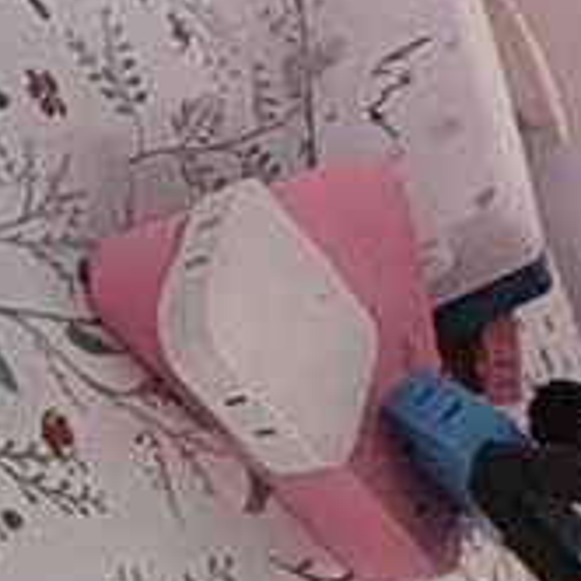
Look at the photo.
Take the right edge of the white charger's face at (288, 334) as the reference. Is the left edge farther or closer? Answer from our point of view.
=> Closer.
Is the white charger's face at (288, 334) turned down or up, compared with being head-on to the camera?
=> Up.
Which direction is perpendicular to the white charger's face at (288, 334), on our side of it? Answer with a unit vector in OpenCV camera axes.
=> x=0.80, y=-0.24, z=-0.56
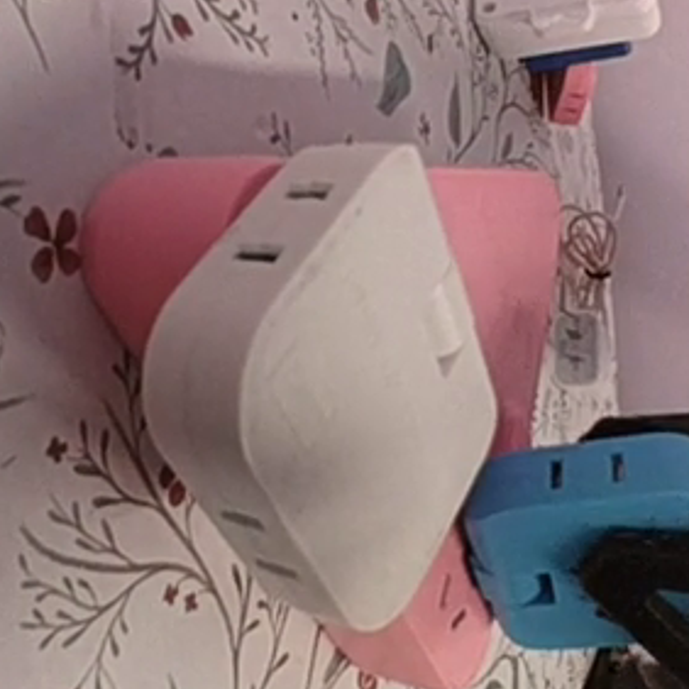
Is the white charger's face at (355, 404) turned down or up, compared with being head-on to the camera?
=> Down.
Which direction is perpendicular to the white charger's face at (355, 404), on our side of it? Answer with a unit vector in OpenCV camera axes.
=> x=0.82, y=0.14, z=-0.56
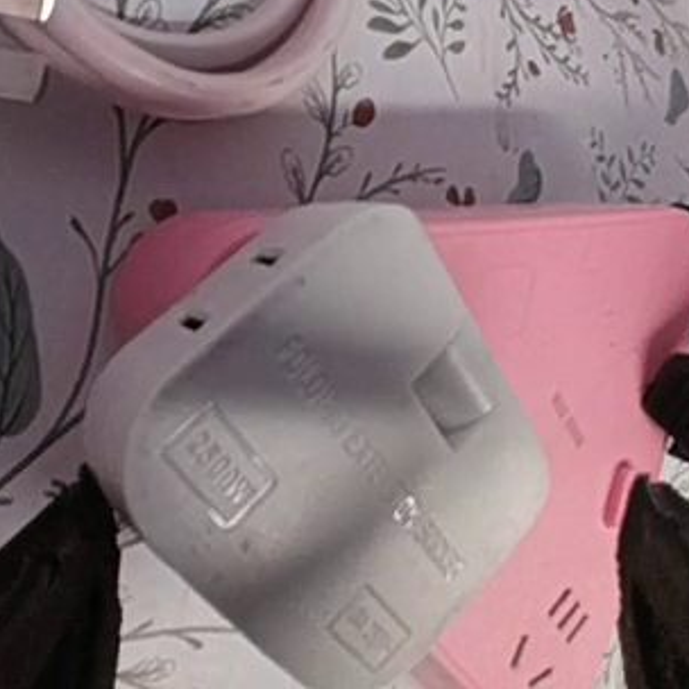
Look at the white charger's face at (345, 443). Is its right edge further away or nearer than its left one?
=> Further away.
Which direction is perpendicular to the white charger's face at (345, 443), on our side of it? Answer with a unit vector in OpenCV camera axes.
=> x=0.56, y=0.12, z=-0.82
